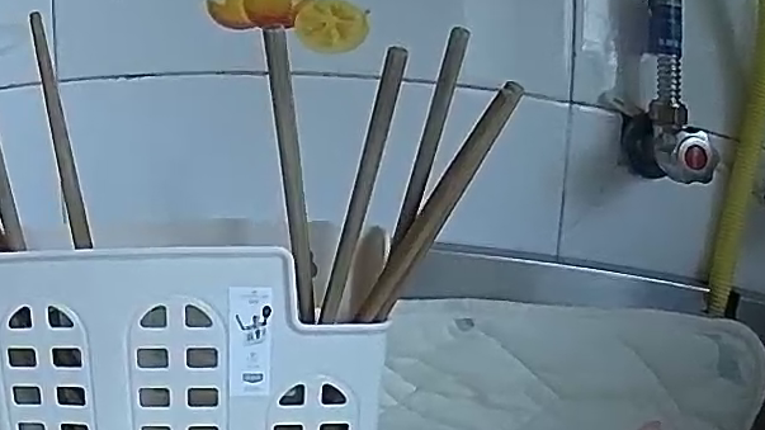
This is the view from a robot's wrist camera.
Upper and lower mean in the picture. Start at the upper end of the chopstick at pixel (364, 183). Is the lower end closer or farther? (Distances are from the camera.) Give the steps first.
Ends: lower (327, 322); upper (399, 46)
Axis, upper to lower (right, down, forward): x=-0.24, y=0.78, z=0.58
Result: farther
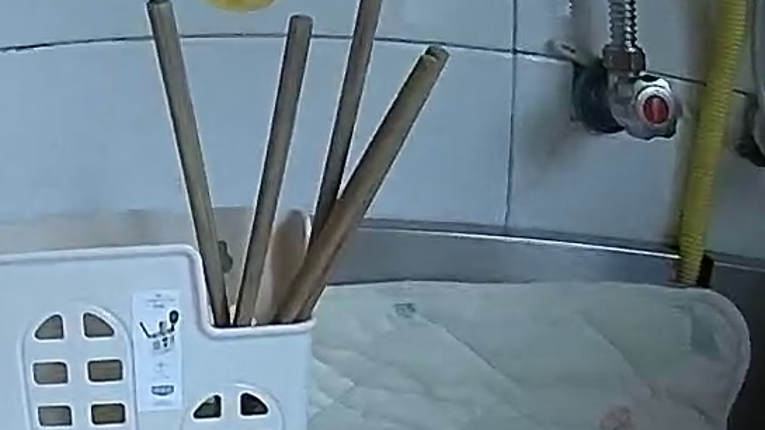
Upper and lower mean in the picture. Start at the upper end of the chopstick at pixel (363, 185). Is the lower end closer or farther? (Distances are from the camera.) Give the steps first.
Ends: lower (285, 325); upper (439, 47)
Axis, upper to lower (right, down, forward): x=-0.46, y=0.77, z=0.44
Result: farther
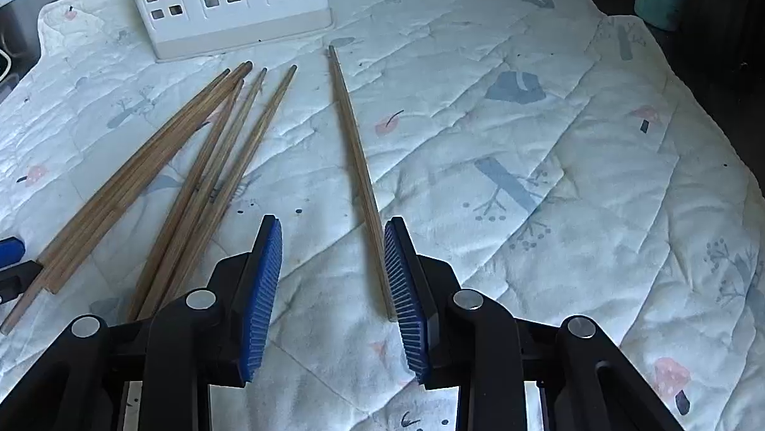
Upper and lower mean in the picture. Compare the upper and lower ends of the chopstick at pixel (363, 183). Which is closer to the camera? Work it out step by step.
Ends: upper (330, 45); lower (394, 321)
Axis, lower to upper (right, down, forward): x=-0.20, y=-0.77, z=0.61
Result: the lower end
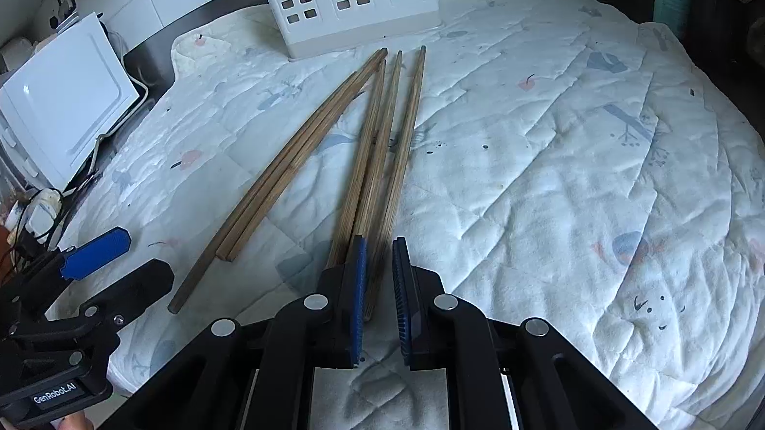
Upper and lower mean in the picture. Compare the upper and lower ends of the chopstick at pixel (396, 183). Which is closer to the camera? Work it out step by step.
Ends: upper (424, 45); lower (364, 320)
Axis, lower to upper (right, down, forward): x=0.20, y=-0.82, z=0.53
Result: the lower end
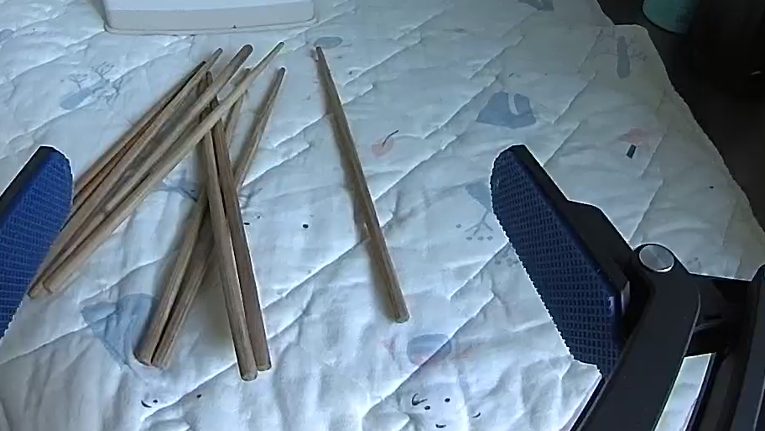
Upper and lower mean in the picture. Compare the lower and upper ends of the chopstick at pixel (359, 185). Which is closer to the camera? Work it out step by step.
Ends: upper (316, 46); lower (401, 323)
Axis, lower to upper (right, down, forward): x=-0.26, y=-0.77, z=0.58
Result: the lower end
